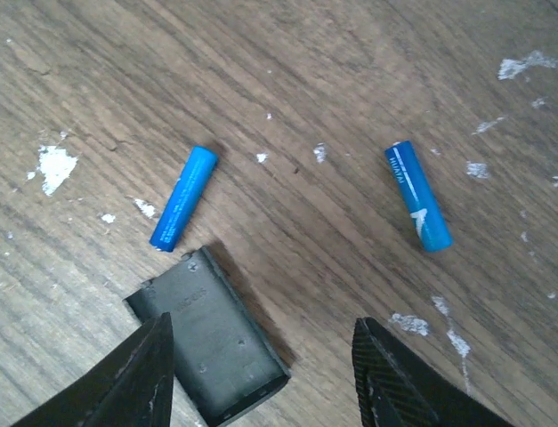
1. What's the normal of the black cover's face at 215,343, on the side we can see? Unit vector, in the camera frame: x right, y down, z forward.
x=-0.01, y=-0.01, z=-1.00
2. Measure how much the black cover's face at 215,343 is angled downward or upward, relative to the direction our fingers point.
26° up.
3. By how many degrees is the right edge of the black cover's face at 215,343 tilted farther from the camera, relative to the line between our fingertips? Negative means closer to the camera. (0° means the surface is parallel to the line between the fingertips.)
-1
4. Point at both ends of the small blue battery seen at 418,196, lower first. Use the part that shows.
441,249 and 395,144
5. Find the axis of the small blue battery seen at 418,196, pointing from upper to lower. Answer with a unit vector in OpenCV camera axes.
x=0.37, y=0.93, z=-0.06
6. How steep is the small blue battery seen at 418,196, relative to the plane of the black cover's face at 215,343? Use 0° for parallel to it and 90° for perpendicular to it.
3°.
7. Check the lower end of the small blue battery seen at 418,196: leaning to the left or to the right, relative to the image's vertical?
Right.
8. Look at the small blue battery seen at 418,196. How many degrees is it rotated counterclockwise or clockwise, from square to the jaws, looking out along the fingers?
25° CCW.
